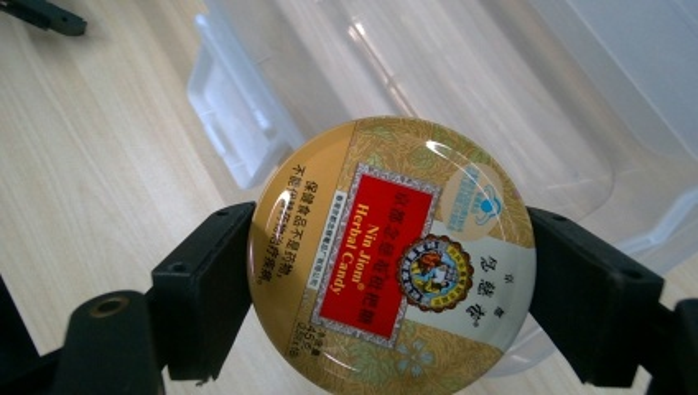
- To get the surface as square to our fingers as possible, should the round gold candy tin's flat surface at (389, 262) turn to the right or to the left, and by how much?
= turn it 3 degrees to the right
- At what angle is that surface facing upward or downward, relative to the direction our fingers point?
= 20 degrees upward
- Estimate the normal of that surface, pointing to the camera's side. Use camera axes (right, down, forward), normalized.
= x=-0.04, y=-0.06, z=-1.00
